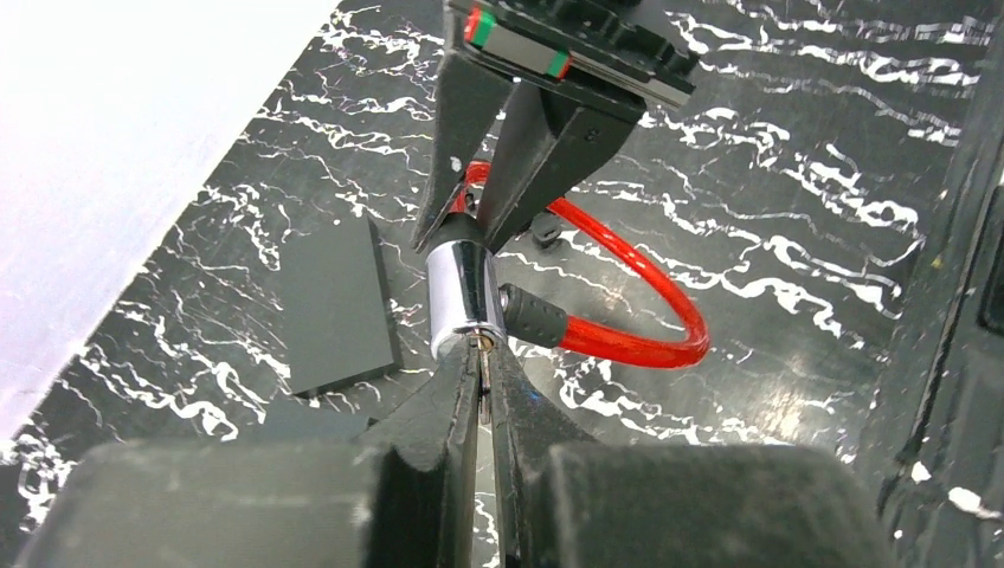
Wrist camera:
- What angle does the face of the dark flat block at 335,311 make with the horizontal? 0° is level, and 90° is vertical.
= 1°.
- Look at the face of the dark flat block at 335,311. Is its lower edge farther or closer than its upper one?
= Closer.
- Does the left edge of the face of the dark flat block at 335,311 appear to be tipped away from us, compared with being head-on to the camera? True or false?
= True.
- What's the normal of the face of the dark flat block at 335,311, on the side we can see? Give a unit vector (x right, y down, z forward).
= [-0.19, -0.37, -0.91]
